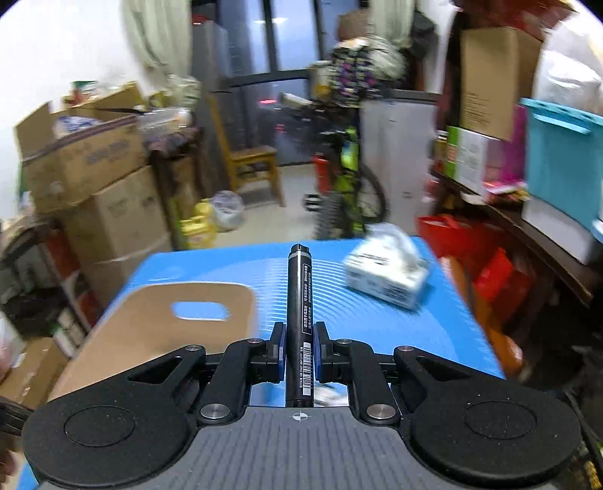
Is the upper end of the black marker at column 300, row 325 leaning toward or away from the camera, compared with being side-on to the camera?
Away
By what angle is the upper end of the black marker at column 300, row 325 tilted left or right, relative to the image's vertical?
0°
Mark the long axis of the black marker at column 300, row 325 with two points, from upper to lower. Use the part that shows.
column 300, row 244 and column 299, row 407
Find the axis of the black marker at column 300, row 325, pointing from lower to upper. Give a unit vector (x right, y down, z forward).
x=0.00, y=-0.73, z=0.68
